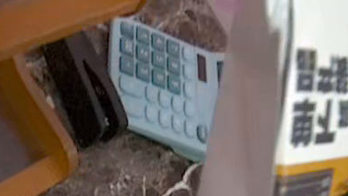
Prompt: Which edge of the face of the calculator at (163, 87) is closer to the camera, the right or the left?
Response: left

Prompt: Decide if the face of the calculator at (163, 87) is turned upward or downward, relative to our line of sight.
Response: up

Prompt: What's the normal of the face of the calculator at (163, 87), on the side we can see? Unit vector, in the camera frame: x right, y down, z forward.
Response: x=0.54, y=-0.55, z=-0.64

